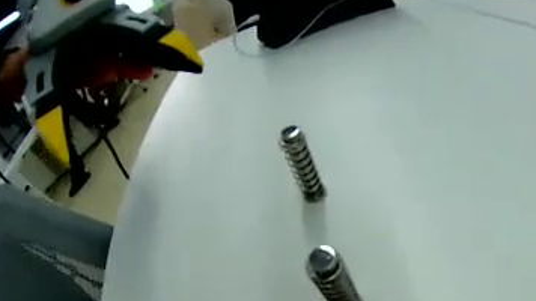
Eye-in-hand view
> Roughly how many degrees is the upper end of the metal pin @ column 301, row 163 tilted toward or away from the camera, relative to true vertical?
0°
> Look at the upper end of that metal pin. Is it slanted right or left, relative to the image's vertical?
left
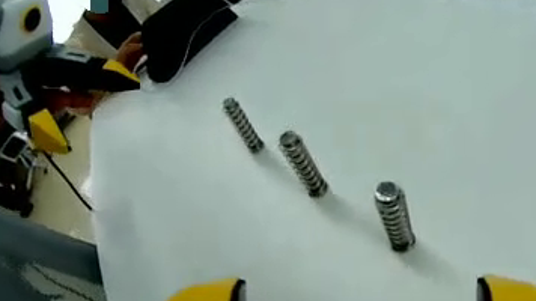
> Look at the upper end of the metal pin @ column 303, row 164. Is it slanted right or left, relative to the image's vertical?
left
